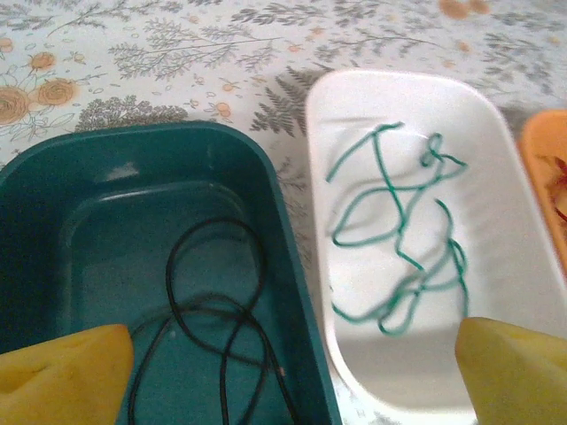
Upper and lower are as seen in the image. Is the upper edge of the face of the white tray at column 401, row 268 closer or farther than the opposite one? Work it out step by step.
Normal (right, down, forward): x=0.14, y=-0.40, z=-0.91
Result: Farther
